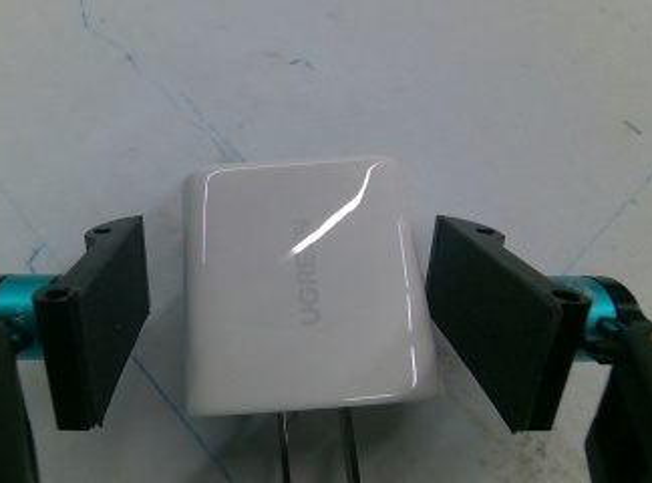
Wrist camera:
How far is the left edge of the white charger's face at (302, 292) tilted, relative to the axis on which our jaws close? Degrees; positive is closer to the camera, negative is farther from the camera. -3
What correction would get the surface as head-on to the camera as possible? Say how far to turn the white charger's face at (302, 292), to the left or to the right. Turn it left by 3 degrees.
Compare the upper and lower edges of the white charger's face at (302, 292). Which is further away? Upper.
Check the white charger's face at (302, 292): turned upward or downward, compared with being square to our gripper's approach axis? Up.
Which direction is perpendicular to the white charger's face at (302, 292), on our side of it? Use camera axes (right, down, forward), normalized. x=0.11, y=-0.36, z=-0.93
